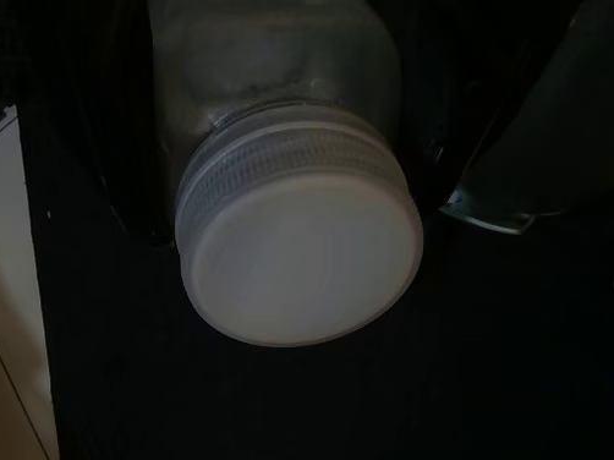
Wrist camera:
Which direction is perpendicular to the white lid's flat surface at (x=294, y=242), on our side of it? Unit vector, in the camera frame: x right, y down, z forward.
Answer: x=0.20, y=0.51, z=-0.83
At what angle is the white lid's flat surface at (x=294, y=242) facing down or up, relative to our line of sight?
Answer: 33 deg down.
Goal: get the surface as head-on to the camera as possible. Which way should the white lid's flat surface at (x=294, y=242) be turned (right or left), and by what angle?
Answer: Turn it 12 deg left.
